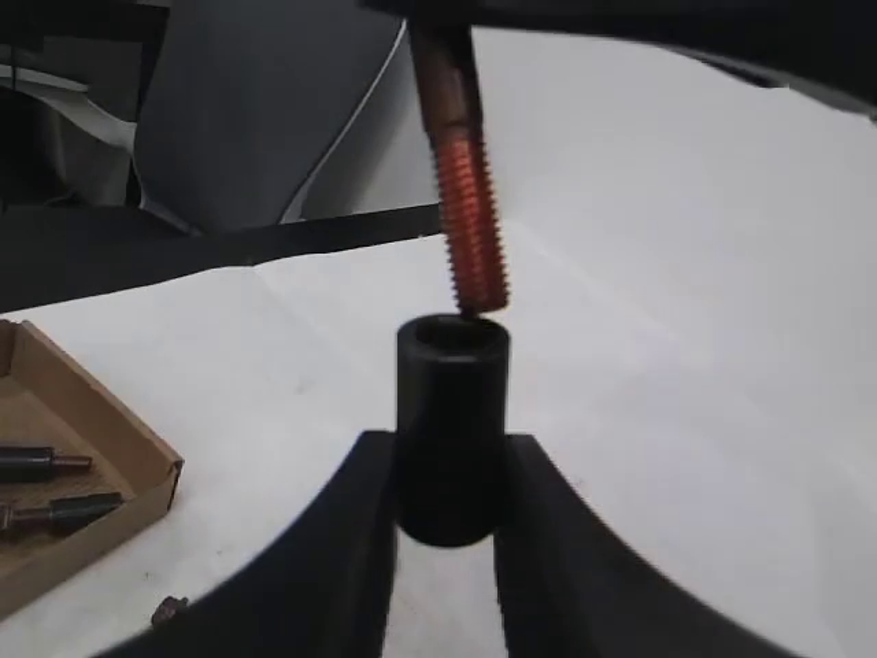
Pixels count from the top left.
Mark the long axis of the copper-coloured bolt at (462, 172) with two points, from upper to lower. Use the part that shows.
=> (440, 19) and (483, 312)
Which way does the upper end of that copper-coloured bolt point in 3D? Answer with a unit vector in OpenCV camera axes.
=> [-0.15, -0.98, -0.15]
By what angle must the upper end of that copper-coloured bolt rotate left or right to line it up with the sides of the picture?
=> turn it 8 deg right
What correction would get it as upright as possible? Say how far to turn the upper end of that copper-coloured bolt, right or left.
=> turn it 31 deg right
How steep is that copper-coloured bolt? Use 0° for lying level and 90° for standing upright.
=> 54 deg
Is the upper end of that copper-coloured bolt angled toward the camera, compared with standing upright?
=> nope
